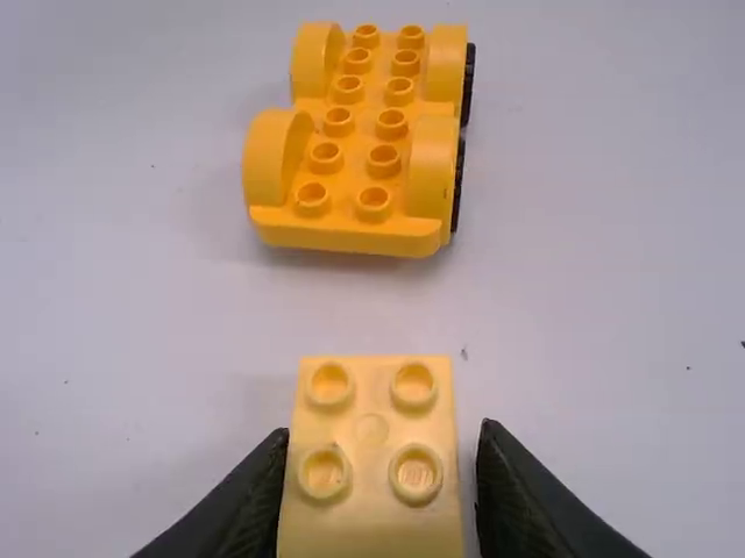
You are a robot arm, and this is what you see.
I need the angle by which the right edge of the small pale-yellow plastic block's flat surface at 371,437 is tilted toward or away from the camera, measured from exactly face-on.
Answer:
3 degrees toward
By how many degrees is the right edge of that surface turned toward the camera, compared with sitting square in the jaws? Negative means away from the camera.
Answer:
2
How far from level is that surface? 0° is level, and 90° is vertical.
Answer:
2 degrees
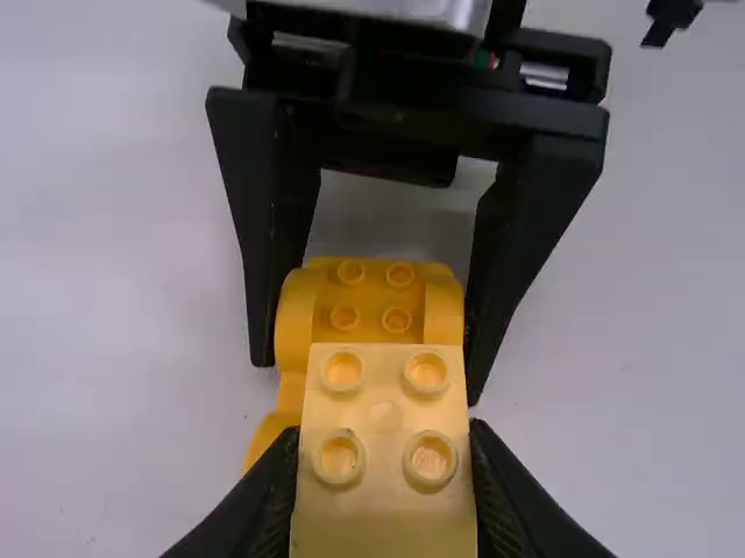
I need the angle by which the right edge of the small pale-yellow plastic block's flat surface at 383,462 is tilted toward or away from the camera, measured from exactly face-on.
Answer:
0 degrees
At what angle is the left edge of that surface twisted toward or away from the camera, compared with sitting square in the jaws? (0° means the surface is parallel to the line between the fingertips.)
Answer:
0 degrees
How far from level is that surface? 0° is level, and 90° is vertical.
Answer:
1 degree
